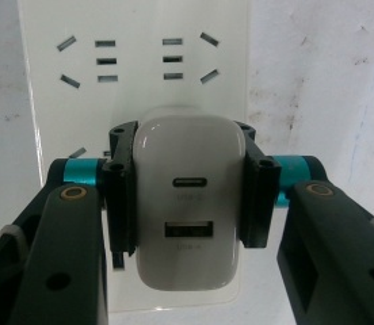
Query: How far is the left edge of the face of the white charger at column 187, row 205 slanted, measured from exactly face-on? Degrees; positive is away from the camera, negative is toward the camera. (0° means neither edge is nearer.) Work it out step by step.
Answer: Normal (right, down, forward): x=0.08, y=0.23, z=-0.97
Result: -5
